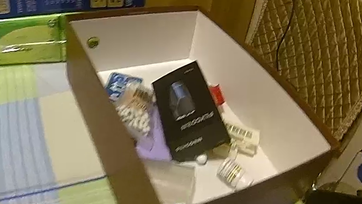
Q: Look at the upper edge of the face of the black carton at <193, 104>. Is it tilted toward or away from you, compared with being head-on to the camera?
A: Away.
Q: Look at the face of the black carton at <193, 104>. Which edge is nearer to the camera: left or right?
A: Right.
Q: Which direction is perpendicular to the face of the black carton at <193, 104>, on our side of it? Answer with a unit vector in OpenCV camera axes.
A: x=-0.37, y=-0.61, z=-0.70
